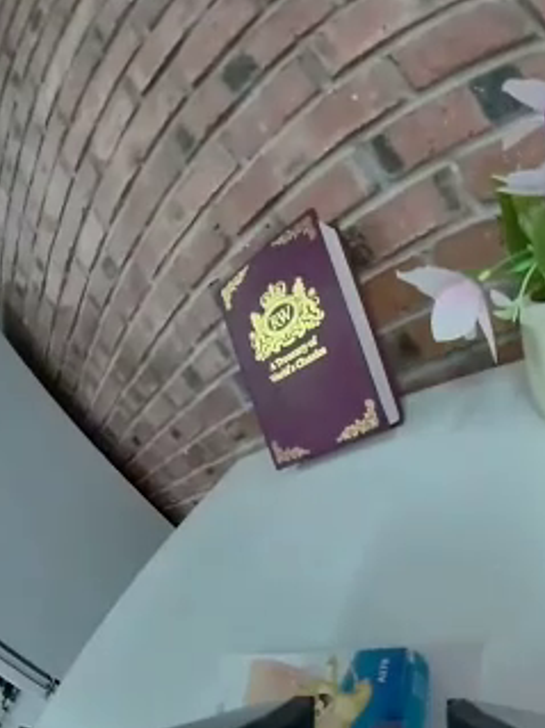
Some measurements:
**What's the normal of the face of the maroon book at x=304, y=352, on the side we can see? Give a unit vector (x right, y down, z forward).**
(-0.70, 0.02, -0.72)

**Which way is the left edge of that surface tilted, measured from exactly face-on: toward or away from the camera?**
Away from the camera

